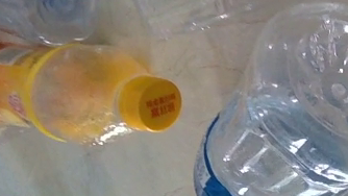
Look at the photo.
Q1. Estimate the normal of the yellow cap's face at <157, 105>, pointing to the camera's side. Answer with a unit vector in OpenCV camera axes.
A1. (0.59, 0.07, -0.81)

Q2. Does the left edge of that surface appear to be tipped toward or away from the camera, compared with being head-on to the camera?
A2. toward

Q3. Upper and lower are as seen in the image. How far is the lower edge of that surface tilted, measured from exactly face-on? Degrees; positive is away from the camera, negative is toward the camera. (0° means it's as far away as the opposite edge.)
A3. 6

